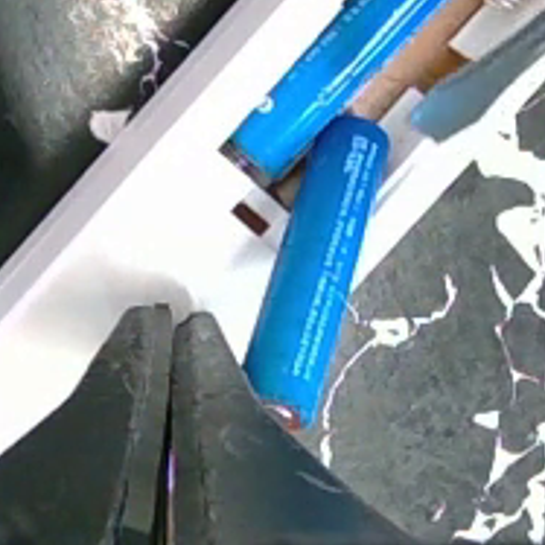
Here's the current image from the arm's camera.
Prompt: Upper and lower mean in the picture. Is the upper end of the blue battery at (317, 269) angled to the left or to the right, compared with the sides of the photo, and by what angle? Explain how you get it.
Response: Ends: upper (361, 119); lower (271, 420)
Result: 17° right

